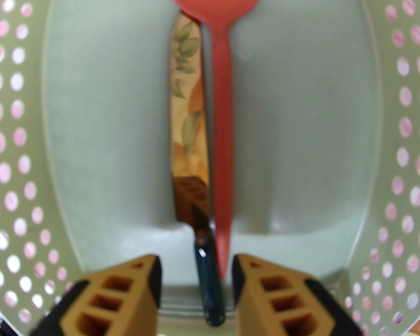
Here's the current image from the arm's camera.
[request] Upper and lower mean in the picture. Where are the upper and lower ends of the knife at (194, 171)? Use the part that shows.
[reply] (176, 13) and (213, 326)
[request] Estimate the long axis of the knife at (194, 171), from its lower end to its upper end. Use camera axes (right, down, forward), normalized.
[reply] [-0.10, -0.97, -0.24]
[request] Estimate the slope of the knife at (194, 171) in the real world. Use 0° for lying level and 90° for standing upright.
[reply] 3 degrees
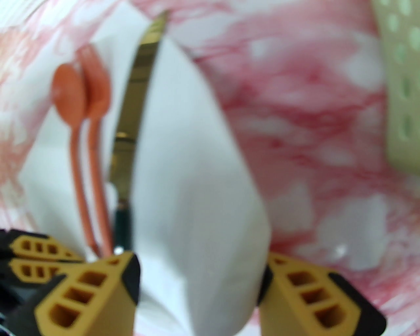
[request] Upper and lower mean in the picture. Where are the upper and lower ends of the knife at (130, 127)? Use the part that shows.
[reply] (158, 9) and (118, 249)
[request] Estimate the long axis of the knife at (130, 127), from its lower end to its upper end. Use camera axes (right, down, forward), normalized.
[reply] [0.19, -0.97, -0.14]
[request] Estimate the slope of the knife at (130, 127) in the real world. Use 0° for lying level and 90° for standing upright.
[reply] 2 degrees
